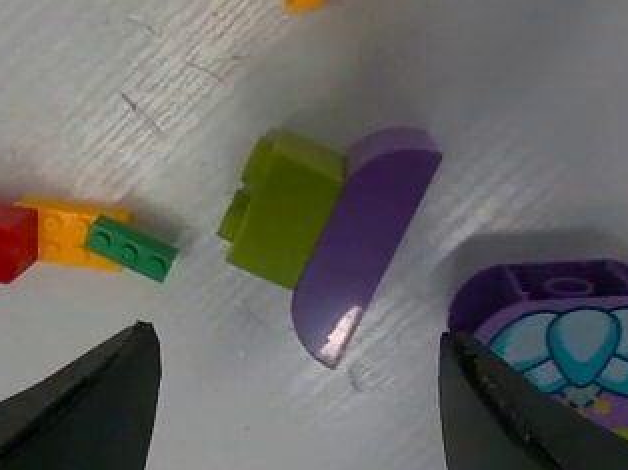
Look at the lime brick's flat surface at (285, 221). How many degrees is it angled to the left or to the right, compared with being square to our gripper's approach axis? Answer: 1° left
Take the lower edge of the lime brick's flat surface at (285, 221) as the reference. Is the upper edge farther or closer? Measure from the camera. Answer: closer
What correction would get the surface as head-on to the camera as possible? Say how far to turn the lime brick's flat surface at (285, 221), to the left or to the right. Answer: turn it 5° right
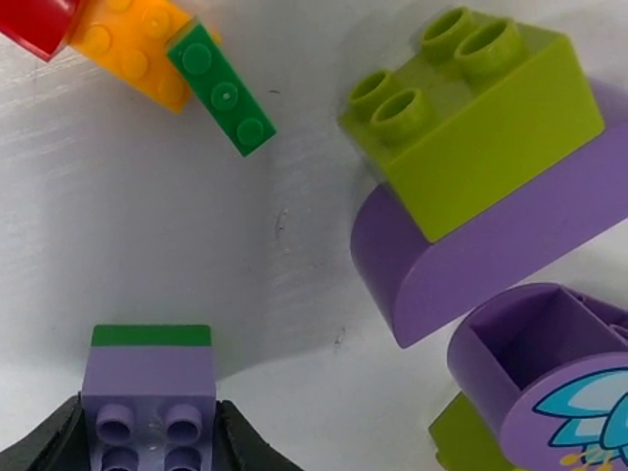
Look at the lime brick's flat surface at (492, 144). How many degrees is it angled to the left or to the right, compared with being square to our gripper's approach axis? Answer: 0°
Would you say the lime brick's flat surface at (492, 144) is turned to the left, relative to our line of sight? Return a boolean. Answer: false
